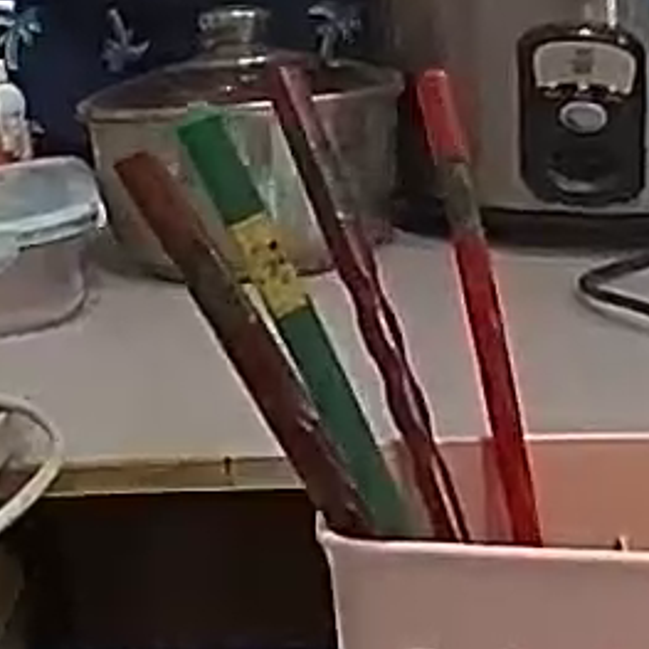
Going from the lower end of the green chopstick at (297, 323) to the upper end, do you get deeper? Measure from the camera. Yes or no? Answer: No
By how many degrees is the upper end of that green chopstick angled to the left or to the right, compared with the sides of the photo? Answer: 26° to the left
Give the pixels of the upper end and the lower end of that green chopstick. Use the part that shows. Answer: (189, 112) and (400, 538)
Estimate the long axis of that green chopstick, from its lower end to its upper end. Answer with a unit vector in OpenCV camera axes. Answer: (-0.35, -0.76, -0.55)
